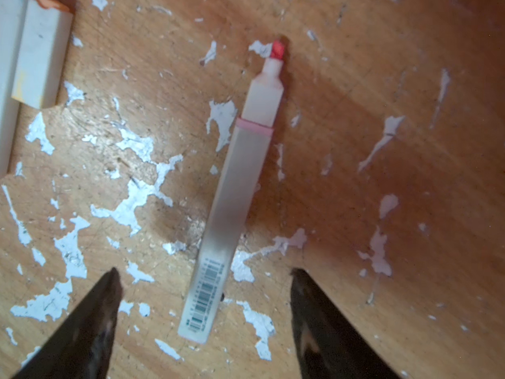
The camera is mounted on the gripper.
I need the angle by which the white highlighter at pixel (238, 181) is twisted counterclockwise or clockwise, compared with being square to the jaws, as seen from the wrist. Clockwise by 15°.
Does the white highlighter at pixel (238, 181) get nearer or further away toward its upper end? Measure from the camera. Nearer.
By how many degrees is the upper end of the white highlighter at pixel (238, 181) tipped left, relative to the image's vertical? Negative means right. -17
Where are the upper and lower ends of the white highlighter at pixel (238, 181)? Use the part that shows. (280, 41) and (190, 340)
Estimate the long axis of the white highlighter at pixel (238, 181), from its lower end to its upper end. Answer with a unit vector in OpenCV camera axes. x=0.31, y=-0.87, z=-0.38
